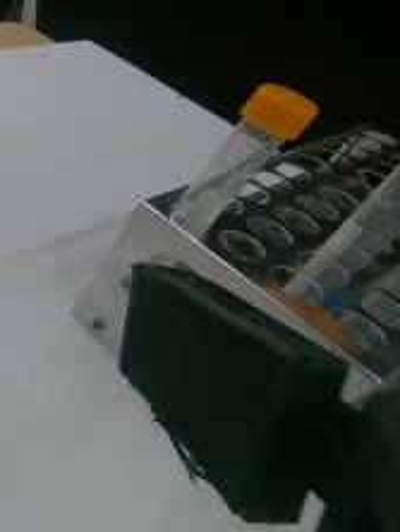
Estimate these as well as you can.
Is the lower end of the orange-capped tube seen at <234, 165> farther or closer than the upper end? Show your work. Ends: lower <182, 229>; upper <294, 92>
Axis, upper to lower (right, down, forward): x=-0.54, y=0.69, z=0.48
Result: farther
